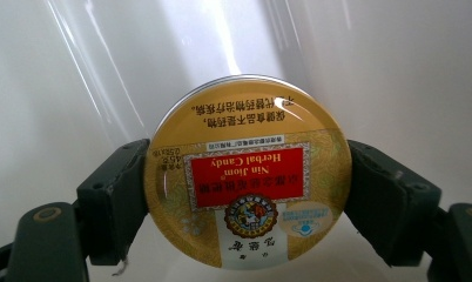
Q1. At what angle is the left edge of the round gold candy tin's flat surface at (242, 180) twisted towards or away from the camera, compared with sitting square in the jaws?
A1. 2° towards the camera

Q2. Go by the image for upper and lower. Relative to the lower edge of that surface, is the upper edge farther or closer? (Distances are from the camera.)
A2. closer

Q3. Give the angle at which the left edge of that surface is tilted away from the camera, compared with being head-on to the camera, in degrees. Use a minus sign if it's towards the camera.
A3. -7

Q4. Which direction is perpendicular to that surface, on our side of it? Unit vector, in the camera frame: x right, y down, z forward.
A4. [0.09, 0.24, -0.97]

